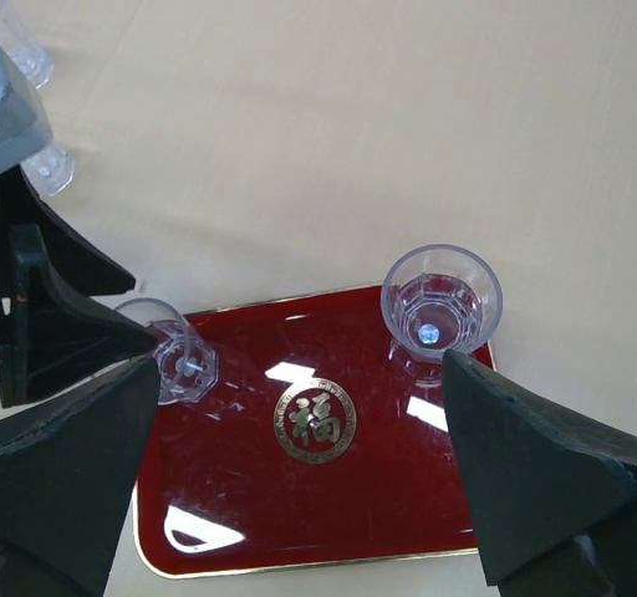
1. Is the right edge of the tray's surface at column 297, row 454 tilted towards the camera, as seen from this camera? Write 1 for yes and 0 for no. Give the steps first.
Normal (right, down, forward): (-0.15, -0.29, -0.95)
Result: 1
